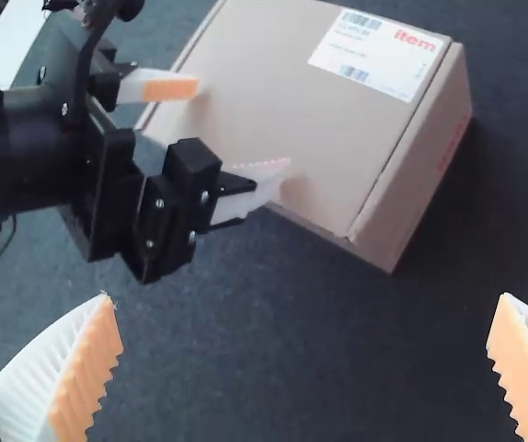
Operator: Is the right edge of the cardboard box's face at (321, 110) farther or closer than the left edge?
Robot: closer
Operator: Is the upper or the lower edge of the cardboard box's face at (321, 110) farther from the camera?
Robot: the upper edge
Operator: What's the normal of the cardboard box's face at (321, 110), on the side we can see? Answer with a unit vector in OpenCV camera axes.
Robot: x=-0.42, y=-0.25, z=-0.87
